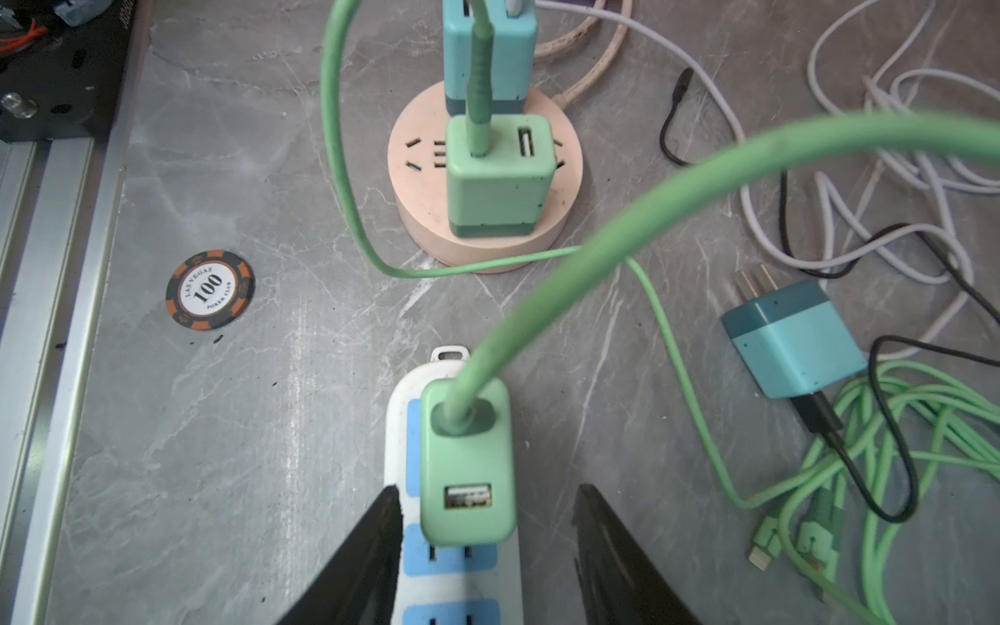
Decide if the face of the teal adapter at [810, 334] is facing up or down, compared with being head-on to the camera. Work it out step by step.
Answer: Normal (right, down, forward): [0.08, -0.29, -0.95]
Result: Up.
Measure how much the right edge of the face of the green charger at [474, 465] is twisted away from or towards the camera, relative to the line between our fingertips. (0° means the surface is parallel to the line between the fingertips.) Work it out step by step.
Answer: Normal (right, down, forward): [0.10, -0.21, -0.97]
Line between the fingertips: [1.00, 0.00, 0.04]
Result: Away by 3 degrees.
